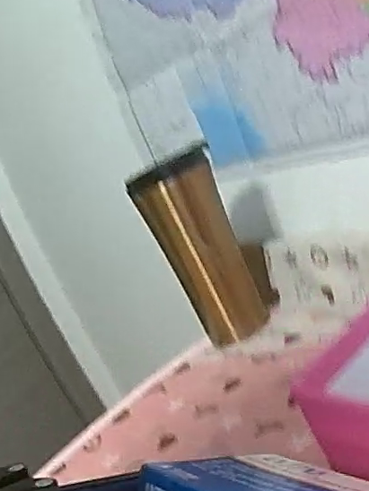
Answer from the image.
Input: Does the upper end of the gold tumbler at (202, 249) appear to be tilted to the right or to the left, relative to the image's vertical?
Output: To the left
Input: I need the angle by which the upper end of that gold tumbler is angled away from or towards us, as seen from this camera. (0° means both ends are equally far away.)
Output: 15° towards us
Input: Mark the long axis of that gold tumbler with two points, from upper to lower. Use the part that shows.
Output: (161, 161) and (245, 337)
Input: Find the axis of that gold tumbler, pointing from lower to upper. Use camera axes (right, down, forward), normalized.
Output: [-0.44, -0.87, -0.23]
